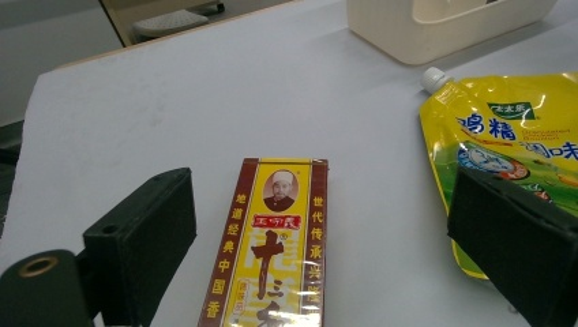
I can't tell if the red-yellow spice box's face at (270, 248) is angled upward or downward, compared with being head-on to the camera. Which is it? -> upward
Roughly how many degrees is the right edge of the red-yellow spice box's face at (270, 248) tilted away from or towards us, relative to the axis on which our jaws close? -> 4 deg towards us
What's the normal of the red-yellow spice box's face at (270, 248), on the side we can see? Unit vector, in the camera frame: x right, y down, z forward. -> (-0.07, -0.67, -0.74)
